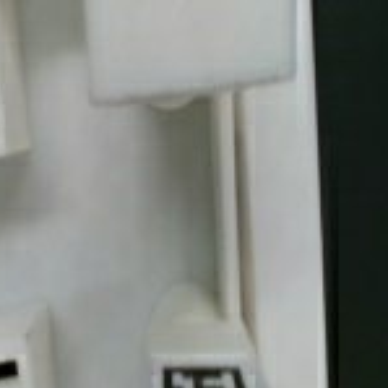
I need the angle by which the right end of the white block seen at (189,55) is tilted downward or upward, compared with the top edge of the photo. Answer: 4 deg upward.
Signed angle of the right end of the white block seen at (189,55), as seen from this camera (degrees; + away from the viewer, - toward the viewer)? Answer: 4
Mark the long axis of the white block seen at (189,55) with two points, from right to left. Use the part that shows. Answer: (293,48) and (89,62)
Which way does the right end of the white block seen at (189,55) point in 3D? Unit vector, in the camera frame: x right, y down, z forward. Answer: x=1.00, y=-0.03, z=0.07
